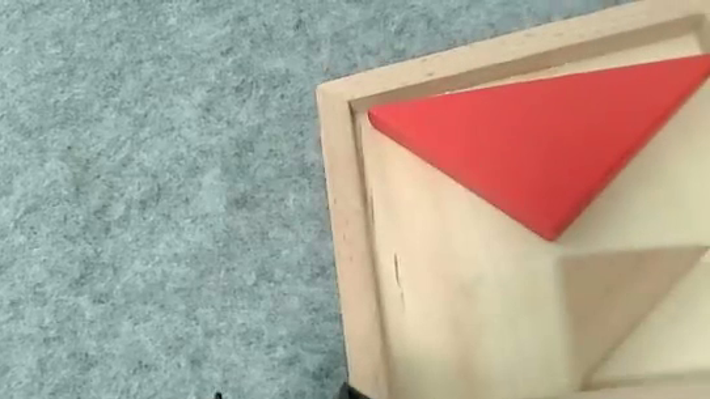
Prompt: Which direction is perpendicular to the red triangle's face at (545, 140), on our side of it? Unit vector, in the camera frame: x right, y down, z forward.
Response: x=-0.20, y=-0.50, z=-0.84

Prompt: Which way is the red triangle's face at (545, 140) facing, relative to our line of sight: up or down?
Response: Up.

